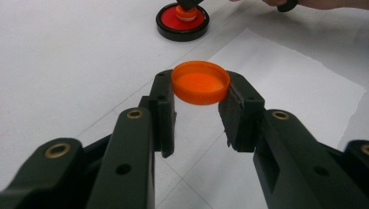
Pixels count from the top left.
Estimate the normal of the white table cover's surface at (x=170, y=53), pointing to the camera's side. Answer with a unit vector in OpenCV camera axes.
x=0.00, y=-0.55, z=-0.84

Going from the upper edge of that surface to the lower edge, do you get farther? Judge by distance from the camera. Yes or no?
no

